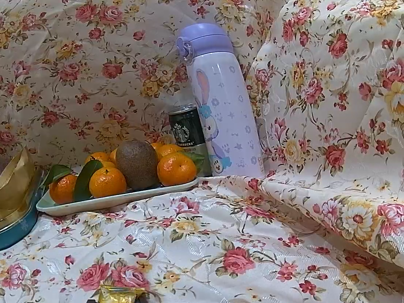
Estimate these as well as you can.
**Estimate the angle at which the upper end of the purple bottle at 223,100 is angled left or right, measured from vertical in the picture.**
left by 15 degrees

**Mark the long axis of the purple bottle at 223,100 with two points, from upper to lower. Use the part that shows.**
197,23 and 240,180

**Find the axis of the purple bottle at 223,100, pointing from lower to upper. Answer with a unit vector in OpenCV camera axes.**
[-0.20, -0.98, -0.05]

